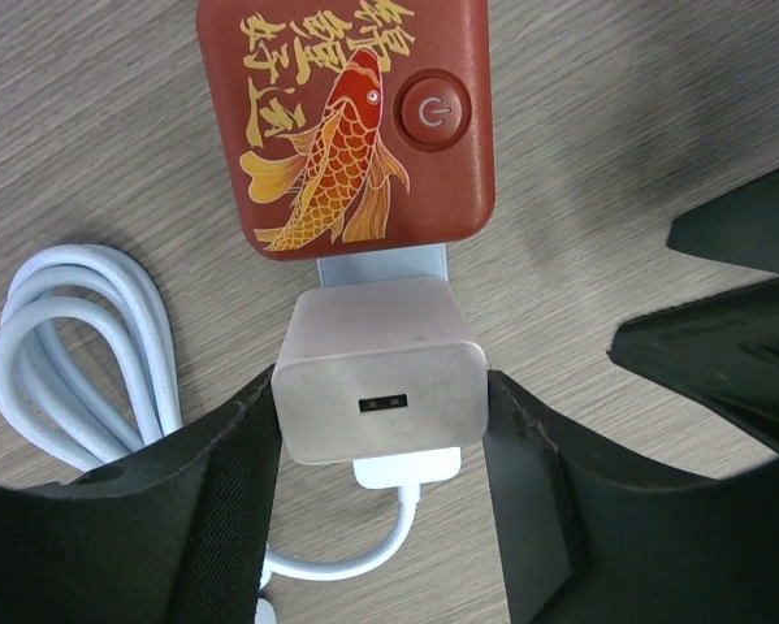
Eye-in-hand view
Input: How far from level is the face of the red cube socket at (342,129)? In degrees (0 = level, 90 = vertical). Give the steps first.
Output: Normal (right, down, forward): x=0.03, y=0.39, z=-0.92
Up: x=0.04, y=0.37, z=-0.93
Result: 2°.
